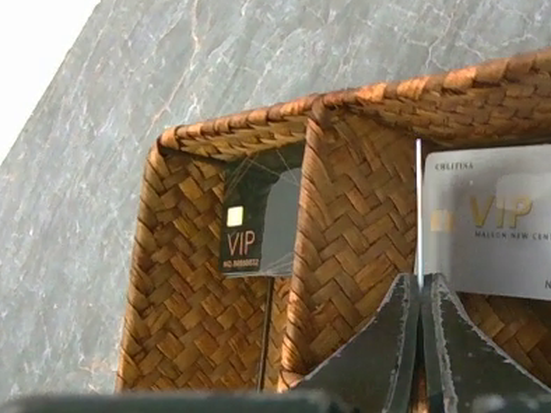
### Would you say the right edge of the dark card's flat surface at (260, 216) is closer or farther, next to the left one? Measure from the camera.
Closer

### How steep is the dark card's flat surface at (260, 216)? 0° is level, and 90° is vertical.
1°

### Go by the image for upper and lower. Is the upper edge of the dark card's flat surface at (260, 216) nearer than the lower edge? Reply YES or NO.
NO

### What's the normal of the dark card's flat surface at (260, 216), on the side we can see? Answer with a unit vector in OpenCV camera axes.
(-0.78, -0.17, -0.60)

